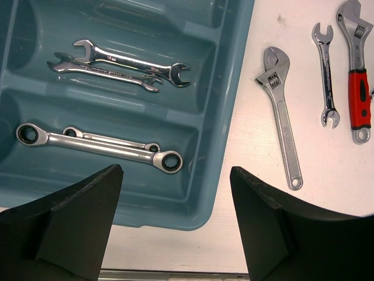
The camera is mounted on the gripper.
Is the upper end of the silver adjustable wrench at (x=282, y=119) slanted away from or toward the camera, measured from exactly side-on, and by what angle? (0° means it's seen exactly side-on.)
toward by 8 deg
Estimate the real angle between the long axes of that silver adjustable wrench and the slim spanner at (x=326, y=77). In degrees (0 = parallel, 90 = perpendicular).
9 deg
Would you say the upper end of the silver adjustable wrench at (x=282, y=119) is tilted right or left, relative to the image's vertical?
left
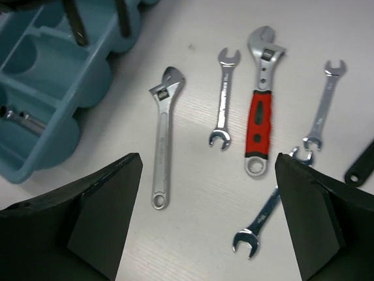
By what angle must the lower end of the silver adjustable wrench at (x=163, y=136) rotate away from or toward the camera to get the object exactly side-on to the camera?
turn it away from the camera by 16 deg
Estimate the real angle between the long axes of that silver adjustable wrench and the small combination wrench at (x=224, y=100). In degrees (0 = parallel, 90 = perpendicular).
7 deg
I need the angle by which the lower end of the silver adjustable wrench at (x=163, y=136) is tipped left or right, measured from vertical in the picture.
left by 3 deg
